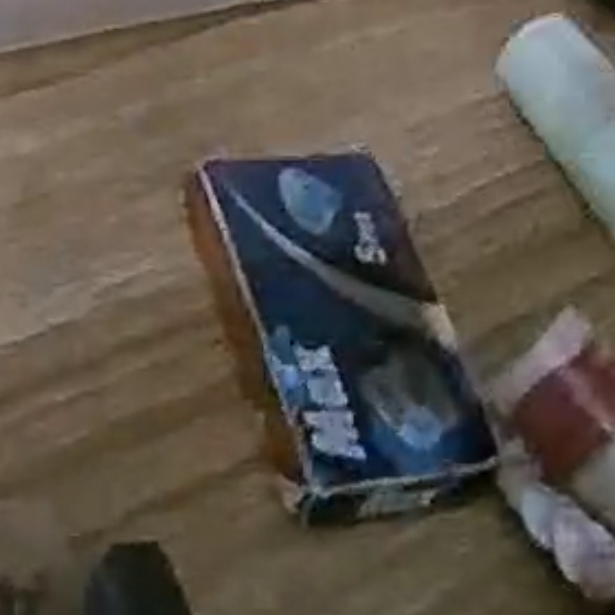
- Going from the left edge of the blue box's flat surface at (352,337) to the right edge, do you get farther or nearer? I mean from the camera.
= farther
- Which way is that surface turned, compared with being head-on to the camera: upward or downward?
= up
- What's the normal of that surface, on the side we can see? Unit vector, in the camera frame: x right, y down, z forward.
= (0.36, -0.55, -0.75)
